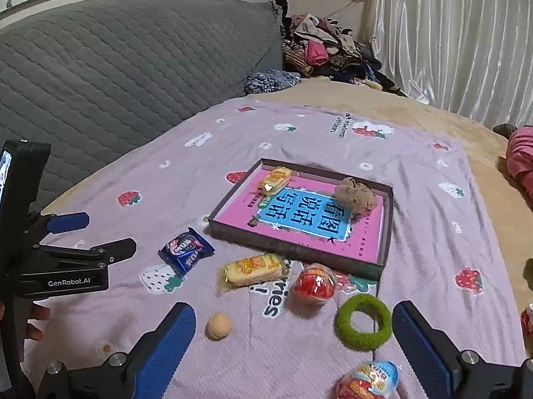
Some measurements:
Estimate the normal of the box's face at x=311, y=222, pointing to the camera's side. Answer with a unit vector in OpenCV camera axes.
x=-0.04, y=-0.79, z=-0.61

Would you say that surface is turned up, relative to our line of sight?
Yes.

